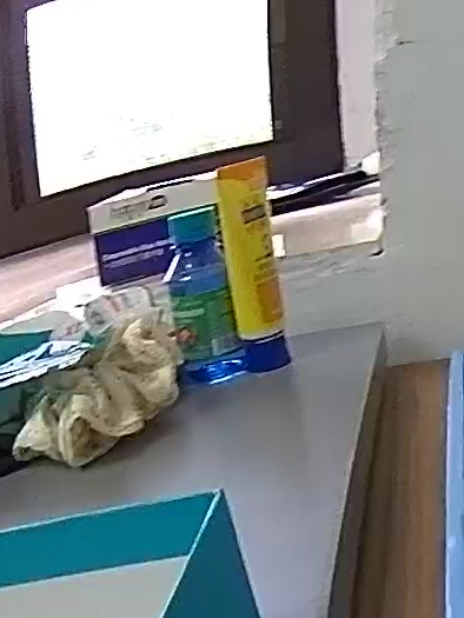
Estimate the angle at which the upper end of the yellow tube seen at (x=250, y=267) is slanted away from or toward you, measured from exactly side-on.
7 degrees toward

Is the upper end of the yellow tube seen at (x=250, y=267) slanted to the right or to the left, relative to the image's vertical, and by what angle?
8 degrees left

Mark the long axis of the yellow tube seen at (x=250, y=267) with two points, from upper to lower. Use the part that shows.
(x=237, y=162) and (x=267, y=371)

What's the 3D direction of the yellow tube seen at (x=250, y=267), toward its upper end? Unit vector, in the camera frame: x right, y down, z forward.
[-0.20, -0.97, -0.16]

